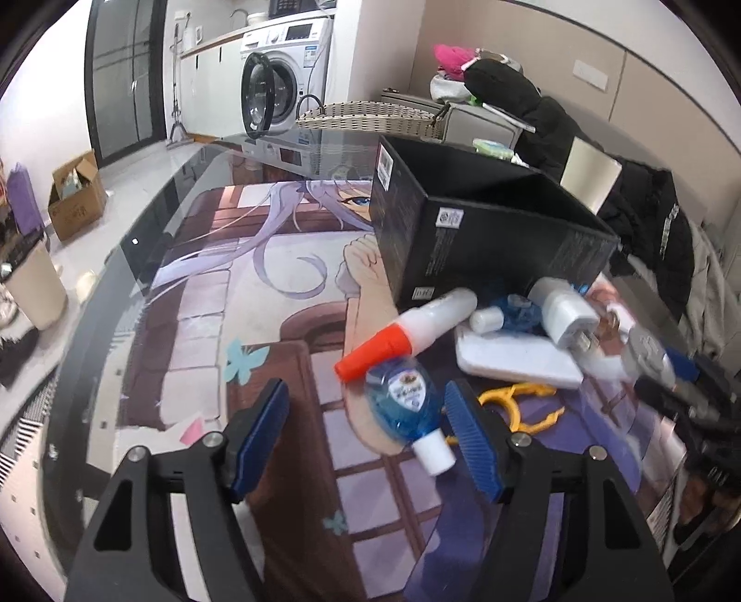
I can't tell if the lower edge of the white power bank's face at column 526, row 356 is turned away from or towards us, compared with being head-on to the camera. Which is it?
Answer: Towards
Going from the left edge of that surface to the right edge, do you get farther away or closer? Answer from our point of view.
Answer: Farther away
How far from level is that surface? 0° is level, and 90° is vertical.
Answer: 11 degrees
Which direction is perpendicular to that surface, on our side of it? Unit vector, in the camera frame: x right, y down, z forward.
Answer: x=0.16, y=-0.80, z=-0.57
